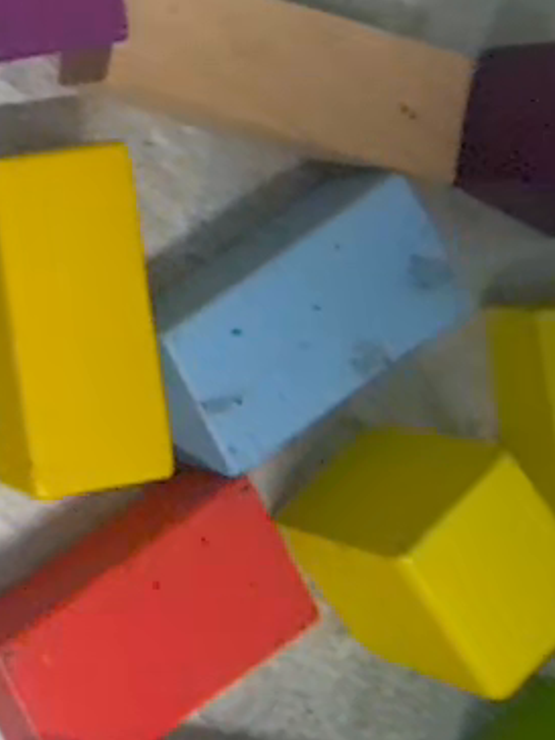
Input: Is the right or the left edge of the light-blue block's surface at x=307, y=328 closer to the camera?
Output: the left edge
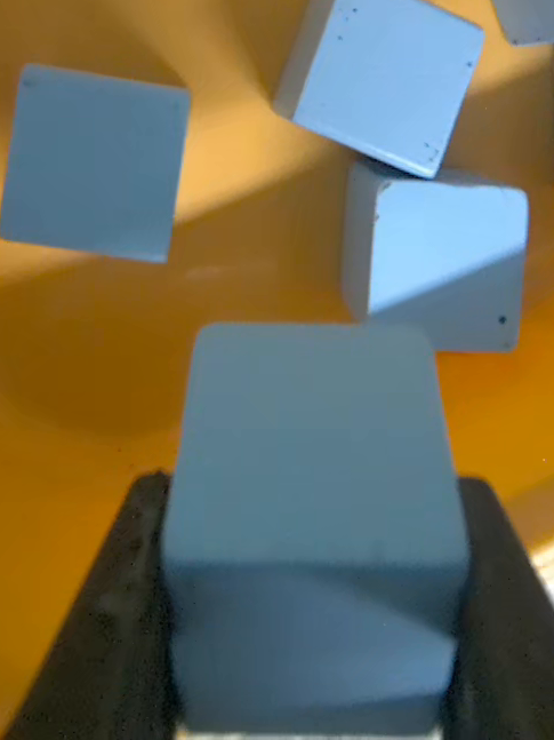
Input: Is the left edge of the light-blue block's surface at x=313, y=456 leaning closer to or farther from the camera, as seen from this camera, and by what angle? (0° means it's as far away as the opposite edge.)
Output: farther from the camera by 3°
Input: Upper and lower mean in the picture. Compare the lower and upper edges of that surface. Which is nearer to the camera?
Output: the lower edge
